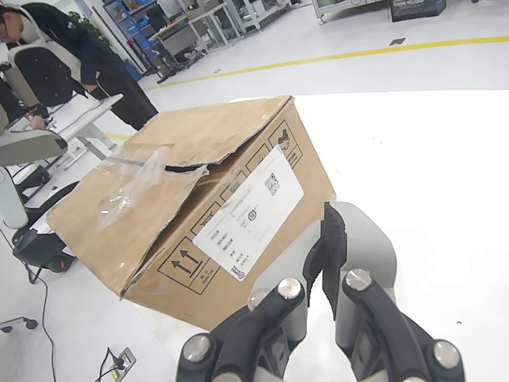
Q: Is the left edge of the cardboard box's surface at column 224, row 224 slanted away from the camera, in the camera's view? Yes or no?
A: no
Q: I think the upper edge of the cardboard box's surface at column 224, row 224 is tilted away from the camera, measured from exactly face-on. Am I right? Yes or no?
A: no
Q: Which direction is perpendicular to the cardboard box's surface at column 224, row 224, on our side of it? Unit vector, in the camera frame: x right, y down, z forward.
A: [0.63, 0.11, -0.77]
